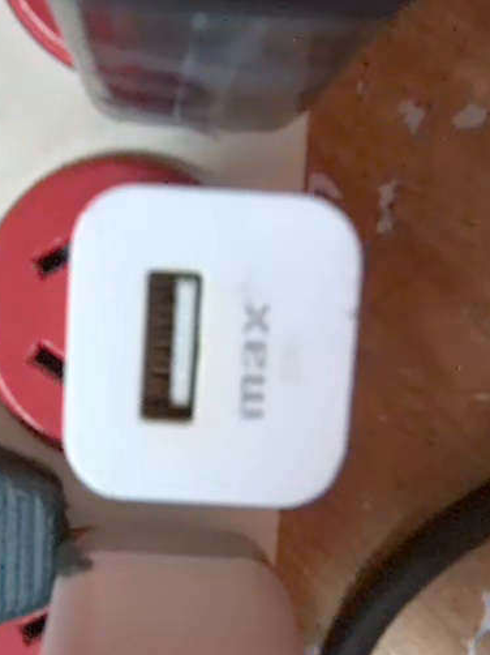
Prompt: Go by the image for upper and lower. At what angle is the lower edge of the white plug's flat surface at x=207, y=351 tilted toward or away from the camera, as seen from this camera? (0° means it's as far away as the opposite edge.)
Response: 6° away from the camera.

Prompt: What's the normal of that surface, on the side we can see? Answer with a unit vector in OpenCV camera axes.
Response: x=0.02, y=0.08, z=-1.00

